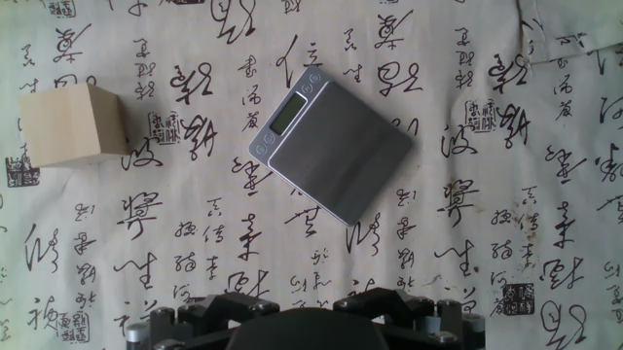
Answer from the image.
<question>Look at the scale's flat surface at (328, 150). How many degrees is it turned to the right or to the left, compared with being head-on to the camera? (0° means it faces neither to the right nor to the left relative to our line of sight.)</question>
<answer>To the right by 3°</answer>
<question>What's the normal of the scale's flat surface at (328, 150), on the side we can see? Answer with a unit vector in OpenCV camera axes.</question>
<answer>x=0.02, y=0.02, z=-1.00</answer>
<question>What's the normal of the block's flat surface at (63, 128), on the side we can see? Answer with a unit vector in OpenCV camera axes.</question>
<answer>x=0.00, y=0.01, z=-1.00</answer>
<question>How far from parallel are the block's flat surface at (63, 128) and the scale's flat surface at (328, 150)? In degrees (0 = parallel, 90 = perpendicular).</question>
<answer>1°</answer>
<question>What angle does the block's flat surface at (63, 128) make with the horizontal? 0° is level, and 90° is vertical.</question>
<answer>1°</answer>
